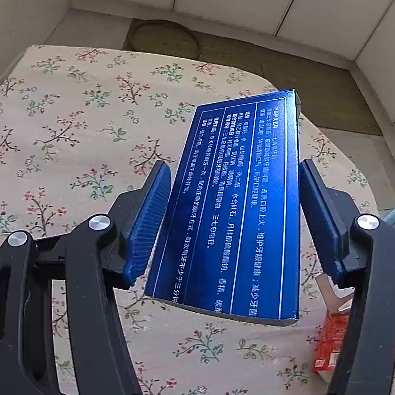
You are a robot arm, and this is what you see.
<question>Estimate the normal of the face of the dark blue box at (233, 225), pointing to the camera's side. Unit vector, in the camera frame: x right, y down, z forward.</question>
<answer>(-0.43, -0.57, -0.70)</answer>
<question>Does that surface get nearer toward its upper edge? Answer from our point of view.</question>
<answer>no</answer>
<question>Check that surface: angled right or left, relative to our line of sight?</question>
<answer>left</answer>
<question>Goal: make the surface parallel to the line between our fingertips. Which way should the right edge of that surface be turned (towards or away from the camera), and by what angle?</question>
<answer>turn it 21 degrees away from the camera</answer>
